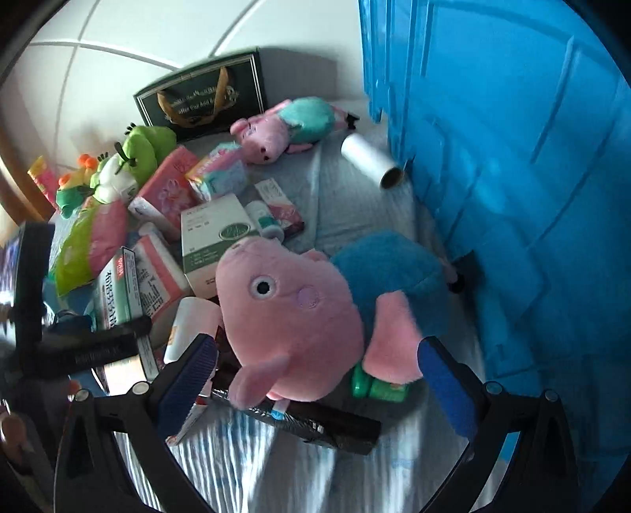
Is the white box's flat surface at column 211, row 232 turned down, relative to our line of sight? No
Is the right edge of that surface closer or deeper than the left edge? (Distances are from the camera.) Closer
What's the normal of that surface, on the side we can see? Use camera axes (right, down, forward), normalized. (-0.08, -0.75, -0.66)
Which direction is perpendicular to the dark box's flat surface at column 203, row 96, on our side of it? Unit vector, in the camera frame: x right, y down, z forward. (0.21, 0.79, -0.58)
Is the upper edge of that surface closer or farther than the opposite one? Closer
